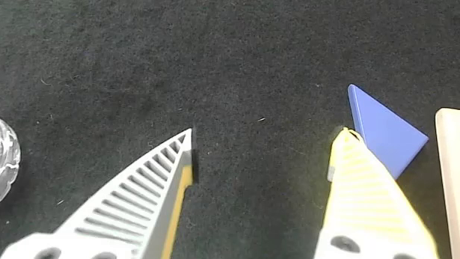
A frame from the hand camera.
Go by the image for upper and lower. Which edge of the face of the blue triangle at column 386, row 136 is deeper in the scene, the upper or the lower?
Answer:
Upper.
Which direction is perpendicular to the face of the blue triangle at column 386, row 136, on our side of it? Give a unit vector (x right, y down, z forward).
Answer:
x=-0.04, y=-0.42, z=-0.91
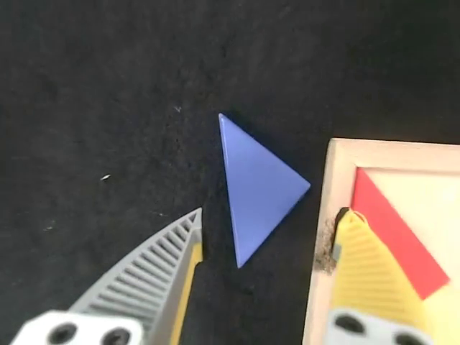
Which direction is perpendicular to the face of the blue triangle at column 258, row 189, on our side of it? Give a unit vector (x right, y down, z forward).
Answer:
x=0.00, y=0.24, z=-0.97
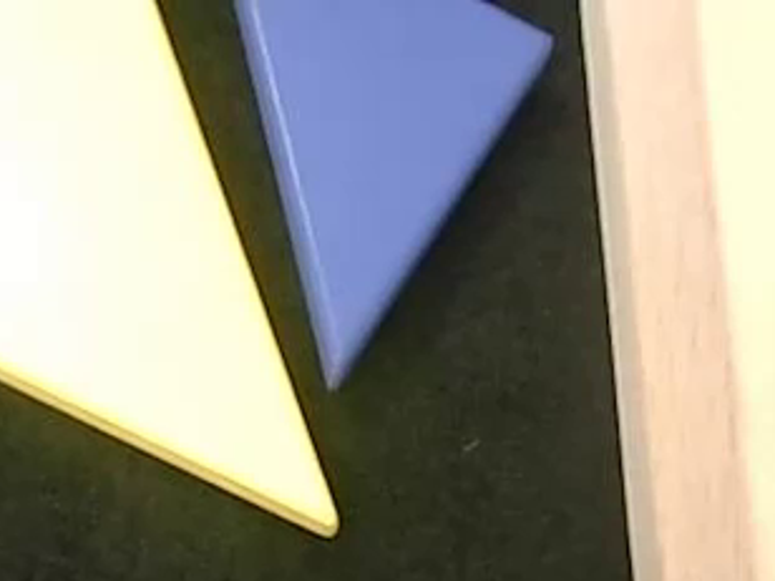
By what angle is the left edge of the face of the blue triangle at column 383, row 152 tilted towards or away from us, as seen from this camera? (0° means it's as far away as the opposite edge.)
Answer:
5° towards.
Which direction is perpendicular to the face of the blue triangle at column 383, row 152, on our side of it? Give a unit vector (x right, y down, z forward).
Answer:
x=0.09, y=-0.39, z=-0.92
